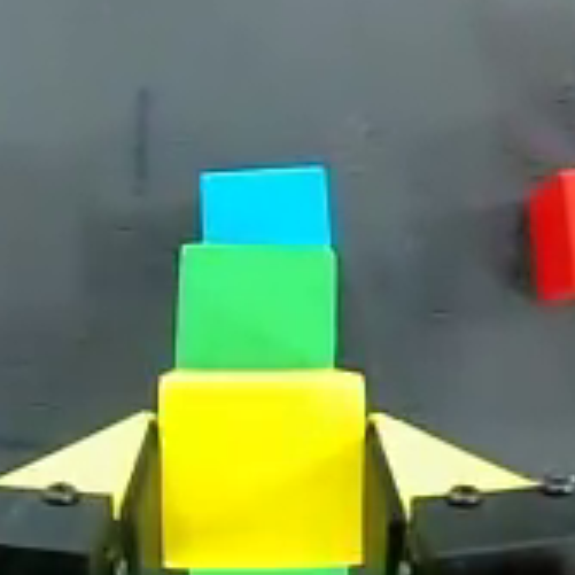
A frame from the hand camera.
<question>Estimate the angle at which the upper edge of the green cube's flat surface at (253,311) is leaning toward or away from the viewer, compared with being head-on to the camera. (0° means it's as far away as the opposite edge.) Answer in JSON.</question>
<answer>{"direction": "away", "degrees": 5}</answer>
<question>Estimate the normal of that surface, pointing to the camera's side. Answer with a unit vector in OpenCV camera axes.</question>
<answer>(0.03, -0.12, -0.99)</answer>
